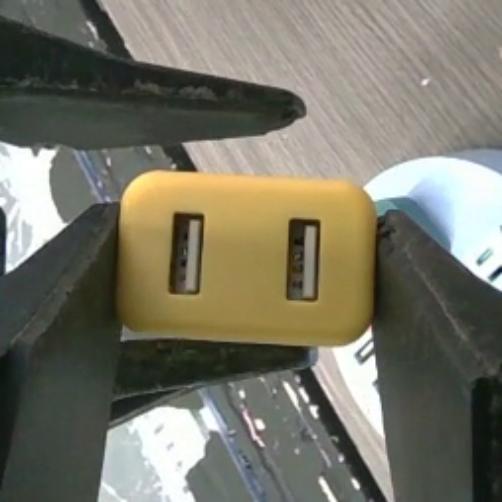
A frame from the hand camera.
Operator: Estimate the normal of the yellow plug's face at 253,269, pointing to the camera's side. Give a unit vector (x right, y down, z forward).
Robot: x=-0.04, y=-0.02, z=-1.00
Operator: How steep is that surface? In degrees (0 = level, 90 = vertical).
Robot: 47 degrees.
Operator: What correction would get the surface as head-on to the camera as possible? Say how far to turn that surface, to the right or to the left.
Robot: Turn it 2 degrees to the right.
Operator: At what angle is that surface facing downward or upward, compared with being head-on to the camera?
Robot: 0 degrees.
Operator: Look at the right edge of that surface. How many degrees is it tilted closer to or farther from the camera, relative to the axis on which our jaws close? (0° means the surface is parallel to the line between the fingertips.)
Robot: 2 degrees closer to the camera.
